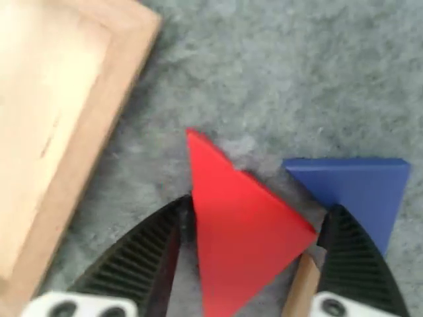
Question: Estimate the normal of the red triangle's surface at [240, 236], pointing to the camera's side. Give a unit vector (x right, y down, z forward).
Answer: (-0.03, 0.38, -0.93)

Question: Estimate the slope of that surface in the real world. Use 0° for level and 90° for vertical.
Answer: 13 degrees

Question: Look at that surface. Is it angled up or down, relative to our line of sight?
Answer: Down

